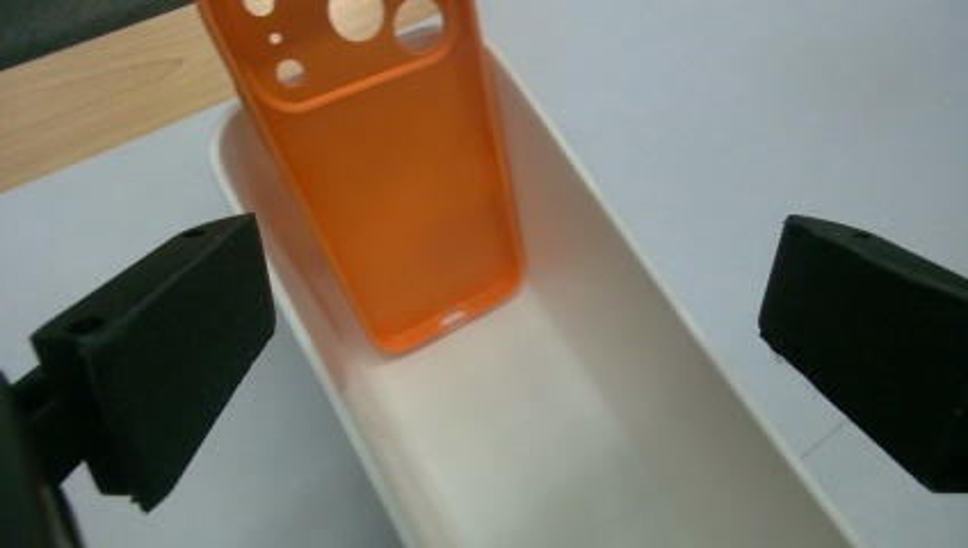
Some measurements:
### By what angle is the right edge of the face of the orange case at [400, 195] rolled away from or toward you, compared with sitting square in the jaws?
away from me by 24°

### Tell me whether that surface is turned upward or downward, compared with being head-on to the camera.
downward

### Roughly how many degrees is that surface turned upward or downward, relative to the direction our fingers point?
downward by 18°

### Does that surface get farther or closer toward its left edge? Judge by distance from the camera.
closer

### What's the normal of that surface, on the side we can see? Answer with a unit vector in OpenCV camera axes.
[0.41, 0.53, -0.74]

